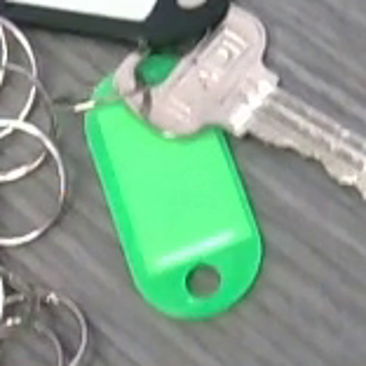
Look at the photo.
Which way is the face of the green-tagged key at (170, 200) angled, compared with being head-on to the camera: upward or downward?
up
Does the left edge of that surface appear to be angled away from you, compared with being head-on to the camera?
yes
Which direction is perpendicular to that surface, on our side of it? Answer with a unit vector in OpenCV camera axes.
x=-0.17, y=-0.36, z=-0.92
